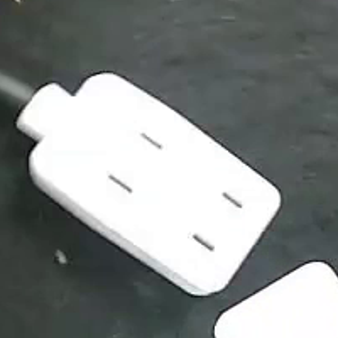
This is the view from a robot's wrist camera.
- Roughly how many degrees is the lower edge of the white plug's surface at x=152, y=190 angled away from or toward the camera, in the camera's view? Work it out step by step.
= Normal (right, down, forward): (0.12, -0.21, -0.97)
Result: Toward by 11 degrees
